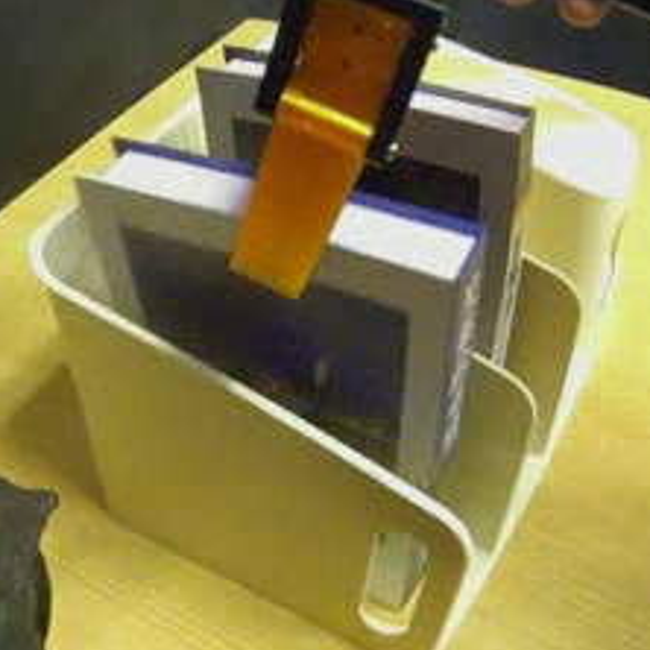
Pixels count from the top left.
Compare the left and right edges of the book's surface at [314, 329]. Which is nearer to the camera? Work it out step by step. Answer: Normal (right, down, forward): (-0.44, 0.61, -0.66)
Result: the right edge
